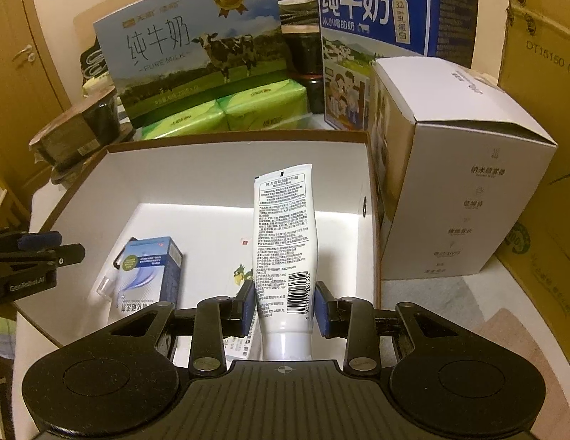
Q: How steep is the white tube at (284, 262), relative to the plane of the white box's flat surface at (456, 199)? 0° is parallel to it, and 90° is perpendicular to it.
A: 78 degrees
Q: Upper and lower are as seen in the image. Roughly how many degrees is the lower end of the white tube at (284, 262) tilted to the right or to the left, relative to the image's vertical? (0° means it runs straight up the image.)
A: to the right by 2 degrees
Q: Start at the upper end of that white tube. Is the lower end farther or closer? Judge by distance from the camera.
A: closer
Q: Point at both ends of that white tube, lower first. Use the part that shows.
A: (287, 360) and (281, 164)
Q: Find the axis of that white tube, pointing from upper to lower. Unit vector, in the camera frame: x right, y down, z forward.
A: (0.03, 0.85, -0.52)
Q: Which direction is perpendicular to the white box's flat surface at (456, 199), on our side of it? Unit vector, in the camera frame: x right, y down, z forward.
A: (-0.09, 0.76, -0.65)
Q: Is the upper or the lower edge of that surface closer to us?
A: the upper edge
